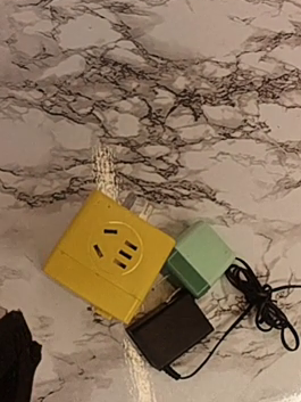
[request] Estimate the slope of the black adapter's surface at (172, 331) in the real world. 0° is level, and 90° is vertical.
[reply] 1 degree
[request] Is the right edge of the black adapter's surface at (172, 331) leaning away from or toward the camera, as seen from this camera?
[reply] away
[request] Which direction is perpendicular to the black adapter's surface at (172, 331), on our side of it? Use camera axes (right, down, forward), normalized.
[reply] x=0.23, y=-0.25, z=-0.94
